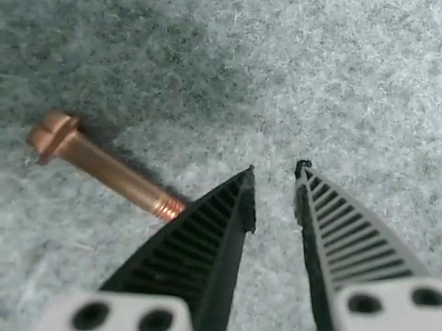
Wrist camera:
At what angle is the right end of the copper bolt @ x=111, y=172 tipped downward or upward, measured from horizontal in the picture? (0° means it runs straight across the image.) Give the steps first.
Ends: right x=178, y=216; left x=37, y=122
Result: Down by 34 degrees
